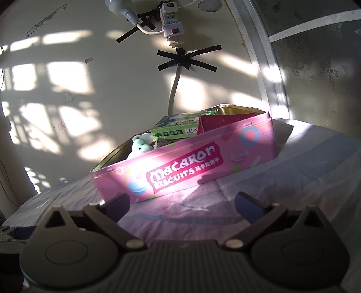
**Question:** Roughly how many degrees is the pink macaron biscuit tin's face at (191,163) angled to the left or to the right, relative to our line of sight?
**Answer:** Right by 4°

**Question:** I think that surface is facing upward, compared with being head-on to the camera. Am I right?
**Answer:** No

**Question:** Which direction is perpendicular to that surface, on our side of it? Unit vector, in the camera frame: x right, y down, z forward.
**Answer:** x=0.01, y=0.28, z=-0.96

